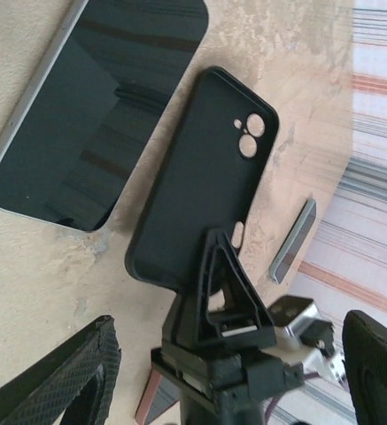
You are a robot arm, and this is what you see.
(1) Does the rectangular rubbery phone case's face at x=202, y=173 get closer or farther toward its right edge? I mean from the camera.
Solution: farther
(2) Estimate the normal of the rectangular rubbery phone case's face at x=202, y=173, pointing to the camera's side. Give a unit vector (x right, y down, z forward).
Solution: x=0.57, y=0.12, z=-0.81
